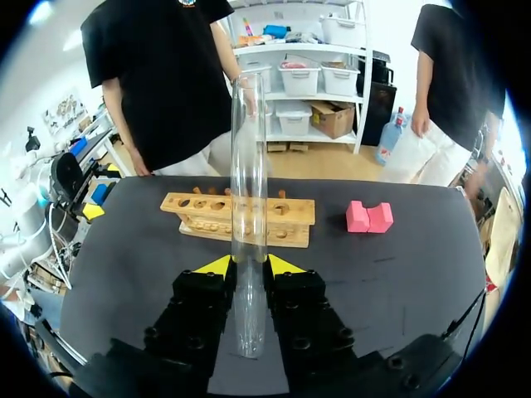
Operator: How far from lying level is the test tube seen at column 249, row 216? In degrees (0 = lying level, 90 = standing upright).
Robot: 32 degrees.
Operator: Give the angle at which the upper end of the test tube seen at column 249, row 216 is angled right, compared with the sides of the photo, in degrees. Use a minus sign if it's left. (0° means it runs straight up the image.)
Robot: -1
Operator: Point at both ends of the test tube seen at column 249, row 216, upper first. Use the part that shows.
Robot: column 249, row 73 and column 252, row 357
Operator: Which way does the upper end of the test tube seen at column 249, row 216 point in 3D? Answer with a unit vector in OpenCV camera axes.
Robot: x=-0.02, y=-0.99, z=0.10
